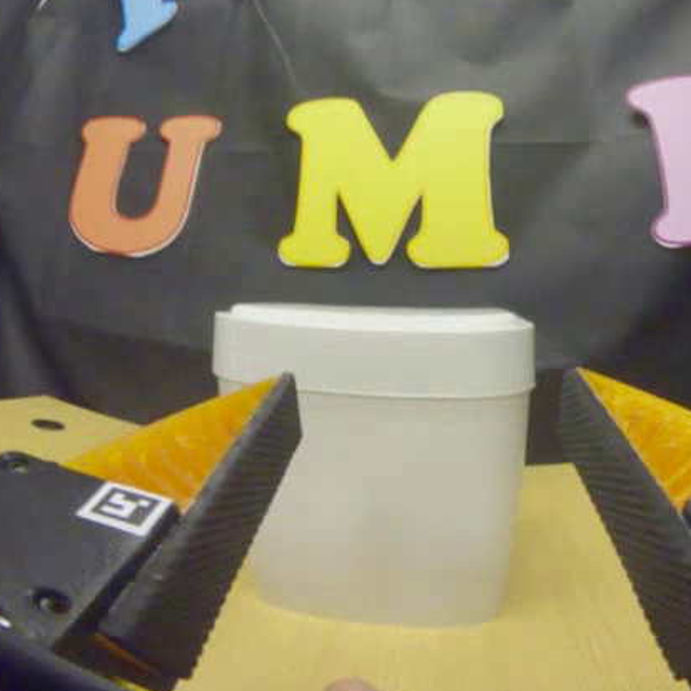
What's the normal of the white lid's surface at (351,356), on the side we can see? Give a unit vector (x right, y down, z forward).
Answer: [-0.19, 0.13, -0.97]
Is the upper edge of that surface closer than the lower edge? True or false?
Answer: true
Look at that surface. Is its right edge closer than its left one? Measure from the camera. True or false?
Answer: true
